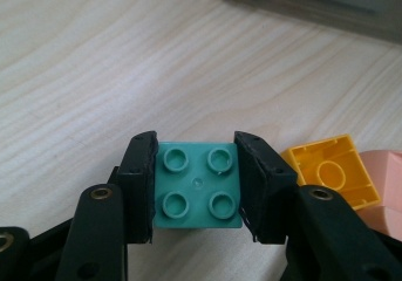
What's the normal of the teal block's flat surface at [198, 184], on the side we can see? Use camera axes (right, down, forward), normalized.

(0.17, -0.31, -0.94)

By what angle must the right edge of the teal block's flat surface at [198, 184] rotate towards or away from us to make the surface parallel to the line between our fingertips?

turn it towards us by 4°

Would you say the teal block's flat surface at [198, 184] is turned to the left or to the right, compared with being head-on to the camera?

right

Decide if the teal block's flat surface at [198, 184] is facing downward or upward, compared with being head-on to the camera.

up

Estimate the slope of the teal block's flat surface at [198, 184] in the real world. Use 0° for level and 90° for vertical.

2°

